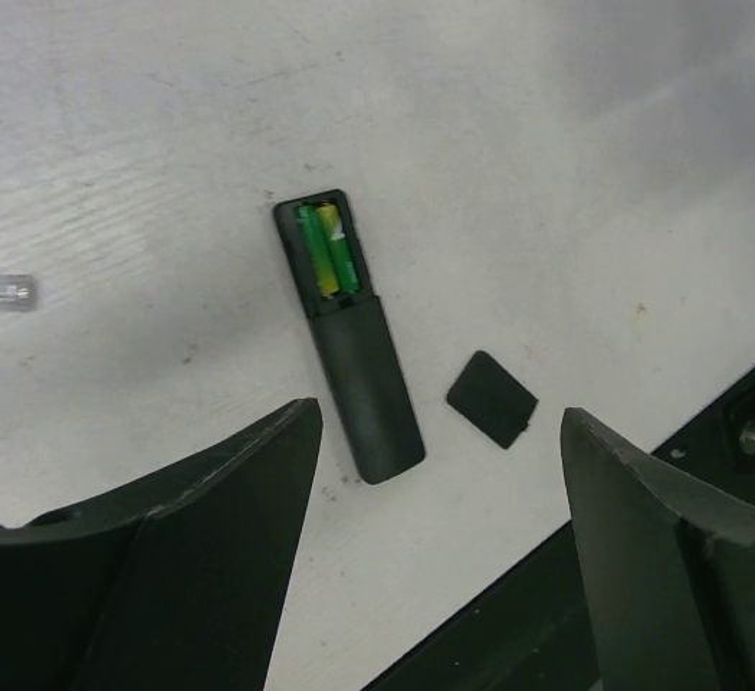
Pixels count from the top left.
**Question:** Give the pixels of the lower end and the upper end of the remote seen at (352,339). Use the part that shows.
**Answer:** (393,478) and (310,195)

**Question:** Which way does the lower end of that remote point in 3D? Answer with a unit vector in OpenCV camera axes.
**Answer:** (0.27, 0.94, 0.22)

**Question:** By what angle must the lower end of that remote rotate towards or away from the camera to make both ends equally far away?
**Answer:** Turn it 12 degrees towards the camera

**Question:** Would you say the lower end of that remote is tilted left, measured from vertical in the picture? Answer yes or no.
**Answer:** No

